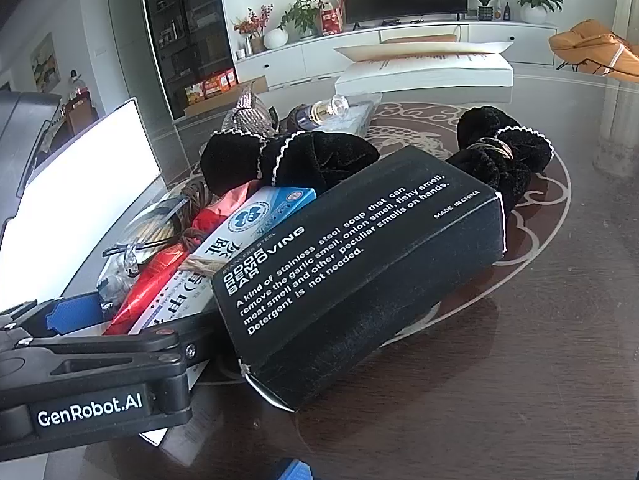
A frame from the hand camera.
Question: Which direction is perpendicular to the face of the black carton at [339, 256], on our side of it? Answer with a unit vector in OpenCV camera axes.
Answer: [-0.39, -0.69, -0.61]

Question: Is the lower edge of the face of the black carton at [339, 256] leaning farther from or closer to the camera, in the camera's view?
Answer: Closer.

